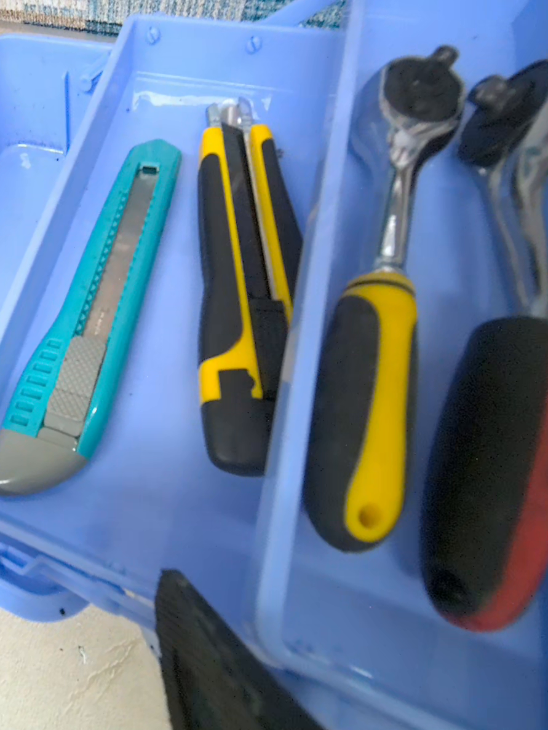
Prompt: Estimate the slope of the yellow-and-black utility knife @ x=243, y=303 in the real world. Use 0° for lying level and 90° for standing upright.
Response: 2°.

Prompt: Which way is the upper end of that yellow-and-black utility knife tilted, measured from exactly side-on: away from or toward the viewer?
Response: Away.

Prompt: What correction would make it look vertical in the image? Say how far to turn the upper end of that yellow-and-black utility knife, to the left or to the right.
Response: Turn it left by 1°.

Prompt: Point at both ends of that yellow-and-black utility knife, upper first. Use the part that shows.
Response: x=245, y=116 and x=240, y=475

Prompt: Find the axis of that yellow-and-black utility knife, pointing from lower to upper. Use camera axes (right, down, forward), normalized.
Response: [-0.01, -0.88, 0.47]

